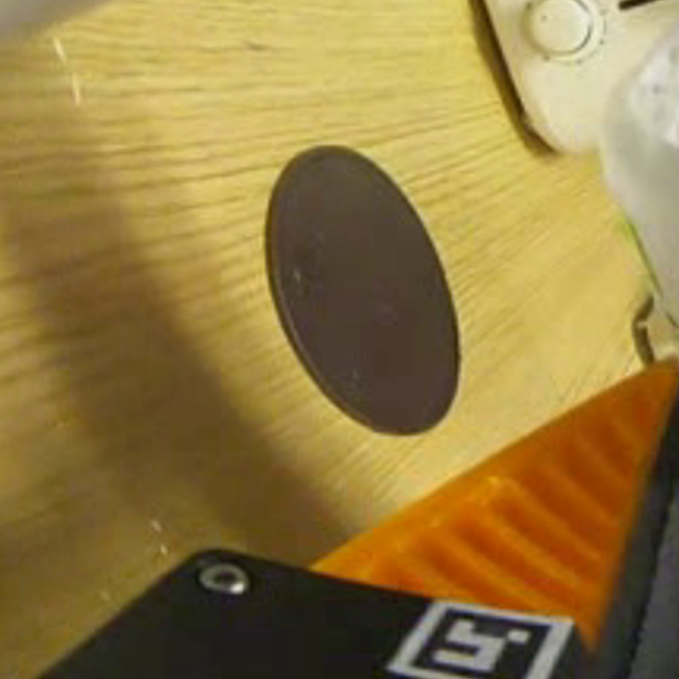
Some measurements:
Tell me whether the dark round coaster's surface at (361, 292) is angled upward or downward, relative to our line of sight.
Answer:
Up.
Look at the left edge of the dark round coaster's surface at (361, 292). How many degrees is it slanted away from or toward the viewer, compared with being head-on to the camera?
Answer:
Toward by 55 degrees.
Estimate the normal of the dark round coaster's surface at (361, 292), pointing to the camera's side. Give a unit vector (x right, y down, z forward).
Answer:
[0.78, -0.20, -0.59]
